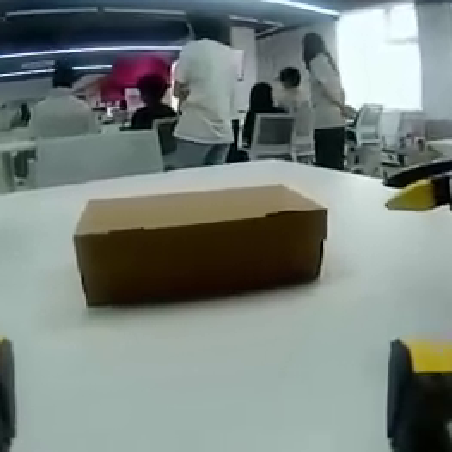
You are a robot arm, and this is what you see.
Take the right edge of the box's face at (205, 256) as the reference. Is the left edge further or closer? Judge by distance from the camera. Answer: closer
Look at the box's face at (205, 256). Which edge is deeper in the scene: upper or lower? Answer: the lower edge
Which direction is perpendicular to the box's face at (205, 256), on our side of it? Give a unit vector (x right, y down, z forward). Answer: x=0.25, y=0.36, z=-0.90
